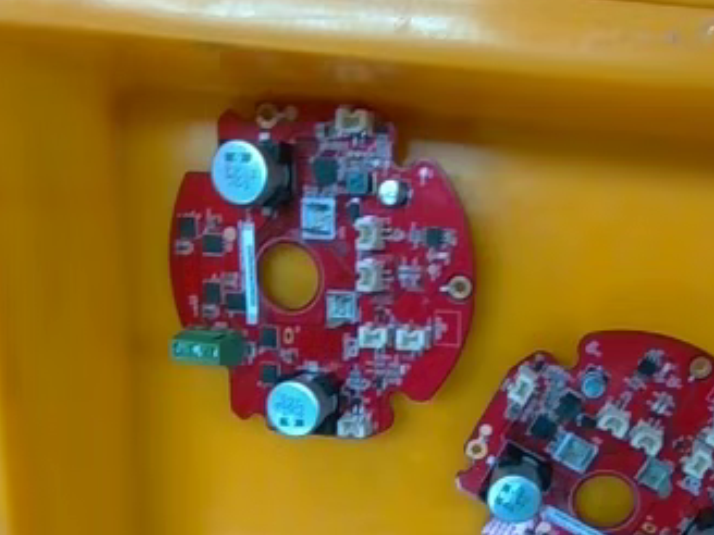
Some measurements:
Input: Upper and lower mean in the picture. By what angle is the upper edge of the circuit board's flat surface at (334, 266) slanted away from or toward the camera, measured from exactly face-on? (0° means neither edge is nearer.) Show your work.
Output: Normal (right, down, forward): x=-0.32, y=0.06, z=-0.94
Result: Toward by 4 degrees.
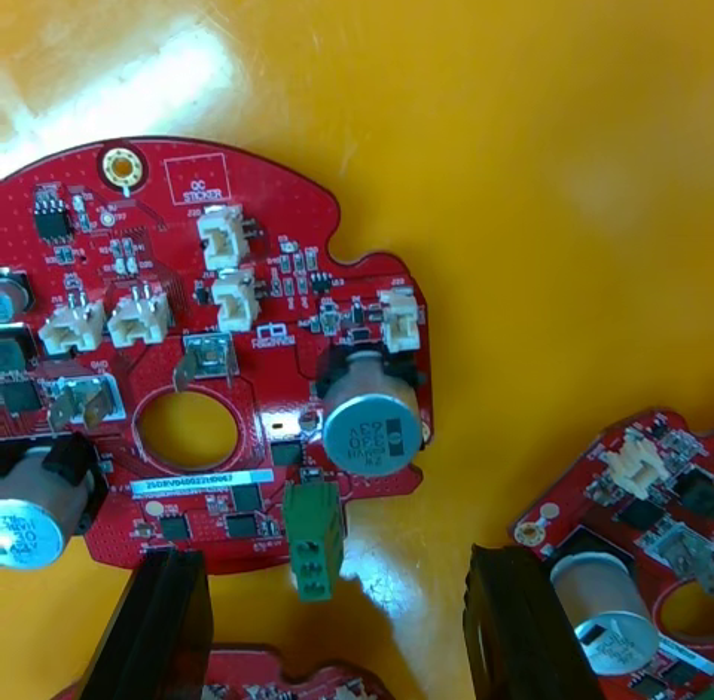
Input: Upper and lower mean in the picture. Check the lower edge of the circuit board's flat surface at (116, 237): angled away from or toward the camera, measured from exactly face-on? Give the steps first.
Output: Normal (right, down, forward): x=0.04, y=0.48, z=-0.88
Result: Away.
